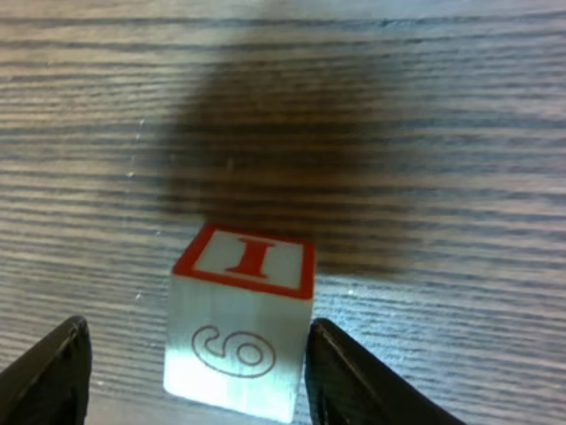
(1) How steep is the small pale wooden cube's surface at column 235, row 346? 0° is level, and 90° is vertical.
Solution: 1°
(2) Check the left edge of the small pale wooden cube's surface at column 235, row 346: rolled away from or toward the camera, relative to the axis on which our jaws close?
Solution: away
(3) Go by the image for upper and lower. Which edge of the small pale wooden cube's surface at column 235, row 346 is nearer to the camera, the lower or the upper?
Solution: upper
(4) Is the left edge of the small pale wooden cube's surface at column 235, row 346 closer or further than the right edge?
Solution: further
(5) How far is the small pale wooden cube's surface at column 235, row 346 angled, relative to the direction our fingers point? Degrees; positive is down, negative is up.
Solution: -10
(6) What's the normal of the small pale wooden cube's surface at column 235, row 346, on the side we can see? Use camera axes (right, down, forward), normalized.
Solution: x=-0.07, y=0.31, z=-0.95
